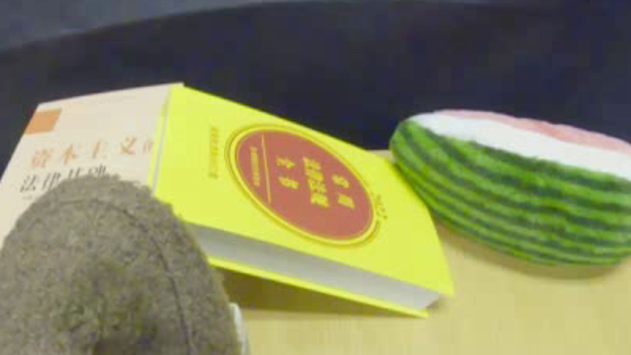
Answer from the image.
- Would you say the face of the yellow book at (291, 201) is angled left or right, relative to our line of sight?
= right
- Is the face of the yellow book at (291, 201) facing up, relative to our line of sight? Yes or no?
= yes
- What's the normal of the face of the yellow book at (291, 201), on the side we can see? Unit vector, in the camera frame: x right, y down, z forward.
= x=0.53, y=-0.66, z=-0.53
